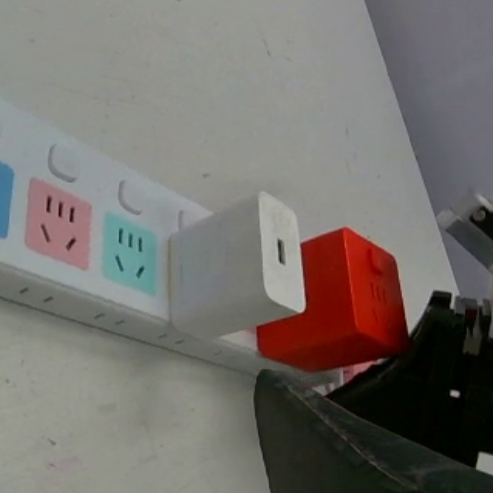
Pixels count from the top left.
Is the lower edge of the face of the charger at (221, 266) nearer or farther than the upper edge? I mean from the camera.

nearer

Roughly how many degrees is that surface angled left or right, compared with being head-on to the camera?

39 degrees left

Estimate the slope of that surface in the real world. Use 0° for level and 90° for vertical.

90 degrees

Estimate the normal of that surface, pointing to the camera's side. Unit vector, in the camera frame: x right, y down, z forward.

(-0.59, -0.16, -0.79)

